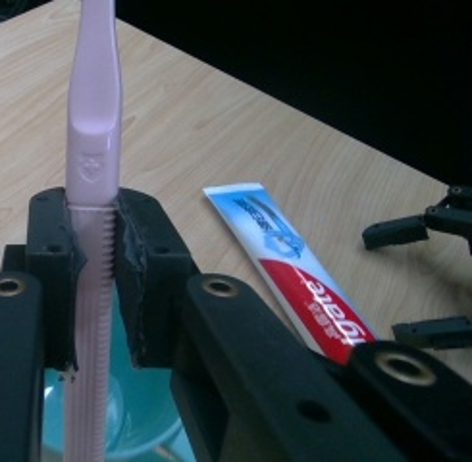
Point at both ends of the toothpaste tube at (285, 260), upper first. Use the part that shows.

(226, 175) and (353, 359)

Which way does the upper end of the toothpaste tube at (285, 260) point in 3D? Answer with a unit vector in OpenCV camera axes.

x=-0.43, y=-0.73, z=0.52

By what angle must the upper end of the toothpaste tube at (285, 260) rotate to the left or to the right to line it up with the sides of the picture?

turn it 35 deg right

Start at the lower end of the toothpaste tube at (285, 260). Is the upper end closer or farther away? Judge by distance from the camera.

farther away

